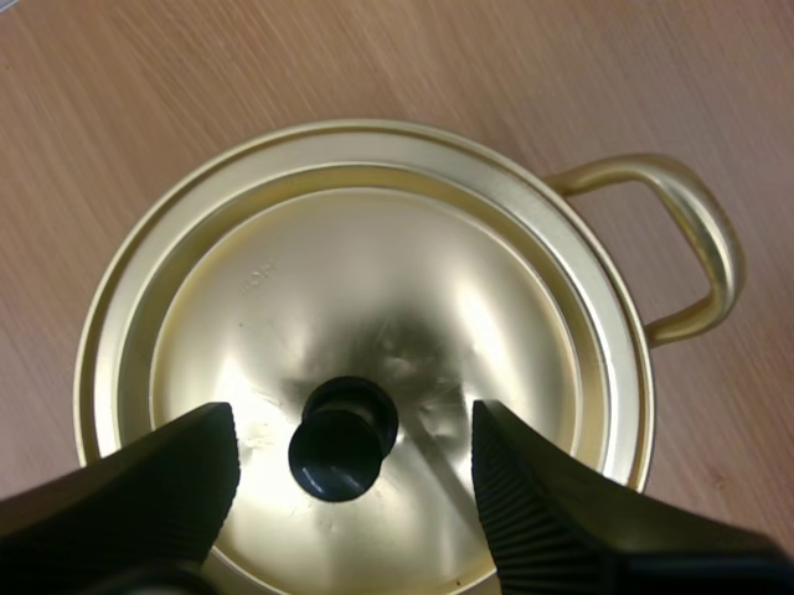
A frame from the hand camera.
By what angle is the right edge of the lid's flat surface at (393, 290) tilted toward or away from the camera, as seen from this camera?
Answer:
Toward by 3°
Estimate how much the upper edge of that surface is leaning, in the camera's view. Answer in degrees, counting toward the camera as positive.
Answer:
3
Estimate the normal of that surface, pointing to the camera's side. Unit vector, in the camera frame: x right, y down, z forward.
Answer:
[-0.05, 0.06, -1.00]
